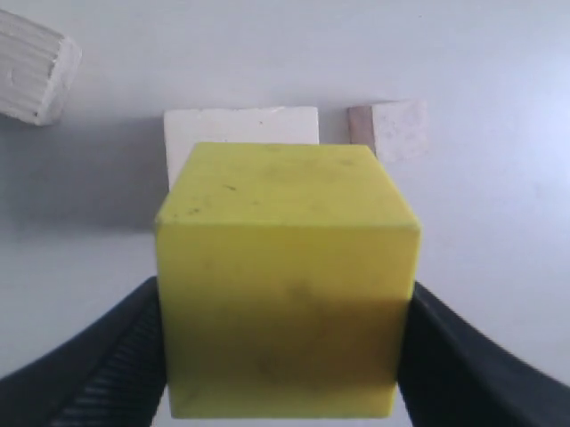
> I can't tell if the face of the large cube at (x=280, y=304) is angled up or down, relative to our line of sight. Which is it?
Down.
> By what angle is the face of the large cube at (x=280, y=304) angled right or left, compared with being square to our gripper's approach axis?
Right by 2 degrees.
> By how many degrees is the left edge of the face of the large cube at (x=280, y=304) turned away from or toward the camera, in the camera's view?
Toward by 2 degrees.
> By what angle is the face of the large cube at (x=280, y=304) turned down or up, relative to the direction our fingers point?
Down by 2 degrees.
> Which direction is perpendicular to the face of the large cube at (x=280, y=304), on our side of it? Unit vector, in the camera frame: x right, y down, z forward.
(0.04, 0.42, -0.91)
